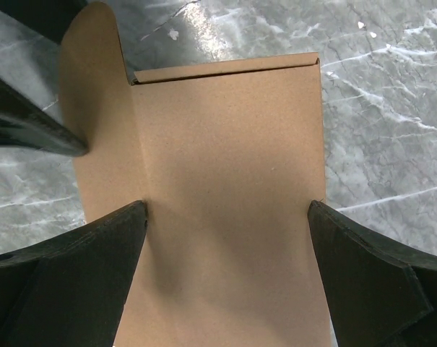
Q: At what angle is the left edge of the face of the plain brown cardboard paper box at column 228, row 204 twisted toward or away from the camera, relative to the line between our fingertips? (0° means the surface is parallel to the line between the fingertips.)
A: 1° toward
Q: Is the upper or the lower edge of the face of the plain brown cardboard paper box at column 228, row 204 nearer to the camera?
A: upper
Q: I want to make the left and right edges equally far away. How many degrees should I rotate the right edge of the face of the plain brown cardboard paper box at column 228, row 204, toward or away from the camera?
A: turn it 2° away from the camera
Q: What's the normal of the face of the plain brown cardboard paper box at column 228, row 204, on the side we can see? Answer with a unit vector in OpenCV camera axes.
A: [-0.06, 0.22, -0.97]
